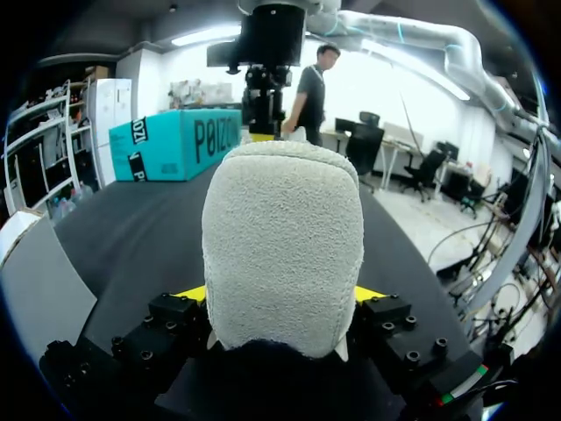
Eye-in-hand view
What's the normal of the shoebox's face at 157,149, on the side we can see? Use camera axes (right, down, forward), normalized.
(-0.08, 0.49, -0.87)
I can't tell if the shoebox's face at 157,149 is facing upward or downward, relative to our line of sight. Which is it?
Down.
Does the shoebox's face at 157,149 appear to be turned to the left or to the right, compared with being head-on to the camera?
Left.
